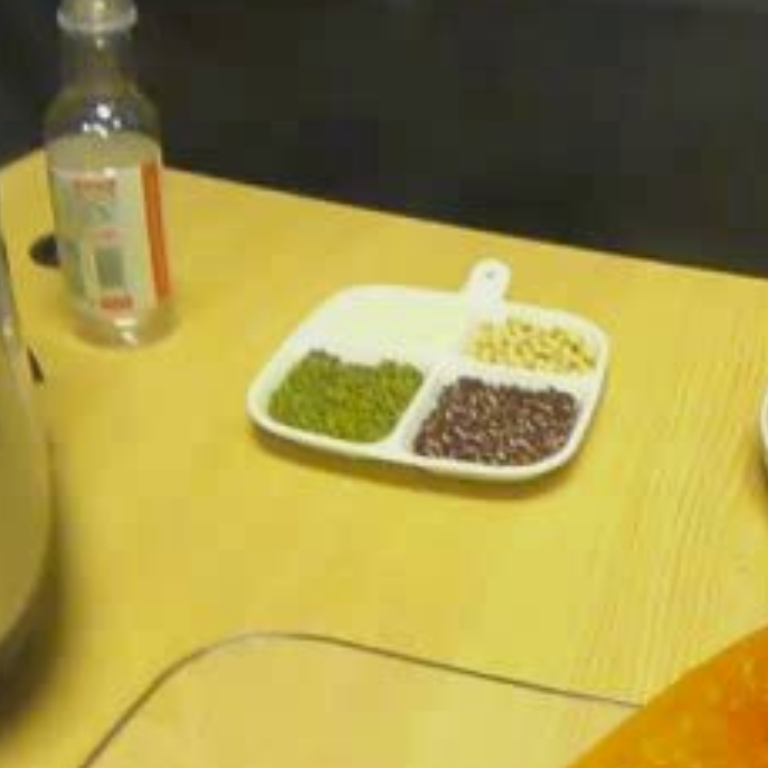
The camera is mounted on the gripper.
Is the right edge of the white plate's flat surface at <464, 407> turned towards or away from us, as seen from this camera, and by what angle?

Towards us by 2 degrees.

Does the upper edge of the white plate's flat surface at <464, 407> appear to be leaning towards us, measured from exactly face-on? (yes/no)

No.

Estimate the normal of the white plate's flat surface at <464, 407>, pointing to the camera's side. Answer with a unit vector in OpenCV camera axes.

(-0.06, -0.82, -0.57)

